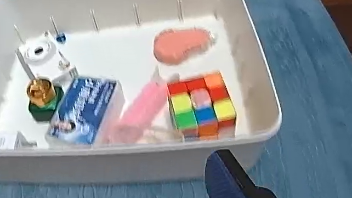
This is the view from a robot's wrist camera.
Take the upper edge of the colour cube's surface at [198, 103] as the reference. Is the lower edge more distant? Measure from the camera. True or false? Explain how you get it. Normal (right, down, forward): (-0.06, -0.61, -0.79)
Result: false
